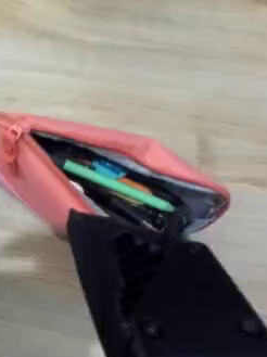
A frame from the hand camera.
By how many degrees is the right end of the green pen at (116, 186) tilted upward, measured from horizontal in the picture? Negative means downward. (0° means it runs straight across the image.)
-23
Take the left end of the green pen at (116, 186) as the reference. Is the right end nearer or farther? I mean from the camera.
farther
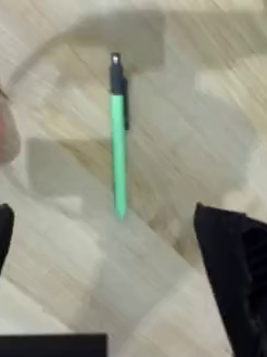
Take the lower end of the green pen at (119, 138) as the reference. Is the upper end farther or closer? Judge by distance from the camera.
closer
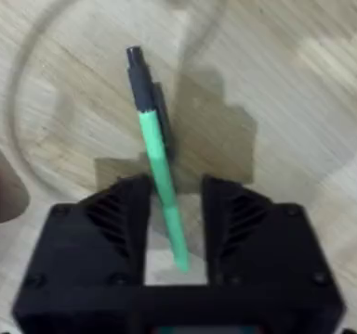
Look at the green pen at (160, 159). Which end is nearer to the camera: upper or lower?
upper
